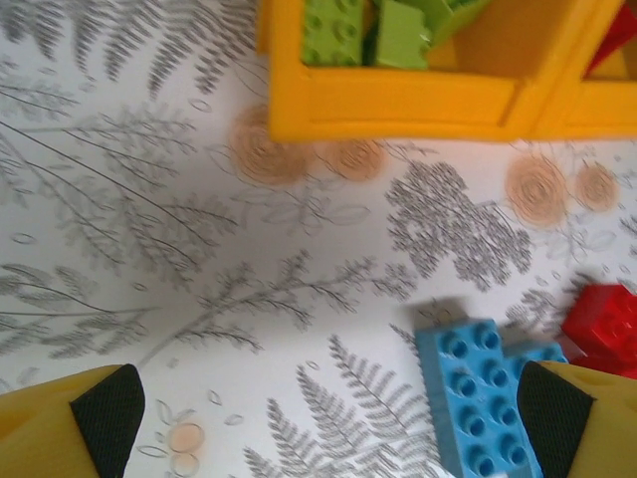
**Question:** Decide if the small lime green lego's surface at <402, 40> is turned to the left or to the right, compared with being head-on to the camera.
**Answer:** Right.

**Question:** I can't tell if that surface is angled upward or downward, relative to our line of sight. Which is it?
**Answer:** Up.

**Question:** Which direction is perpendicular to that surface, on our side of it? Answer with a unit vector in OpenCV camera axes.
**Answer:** x=0.24, y=-0.18, z=-0.95

